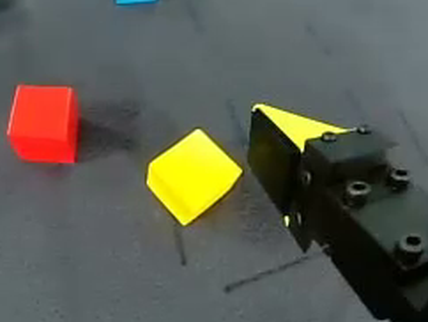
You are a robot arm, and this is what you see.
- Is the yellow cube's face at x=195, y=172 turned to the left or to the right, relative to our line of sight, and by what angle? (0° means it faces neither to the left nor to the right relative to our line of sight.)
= 8 degrees right.
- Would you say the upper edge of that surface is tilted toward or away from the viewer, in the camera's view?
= Away.
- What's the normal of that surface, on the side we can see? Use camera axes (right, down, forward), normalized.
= [0.17, -0.37, -0.91]
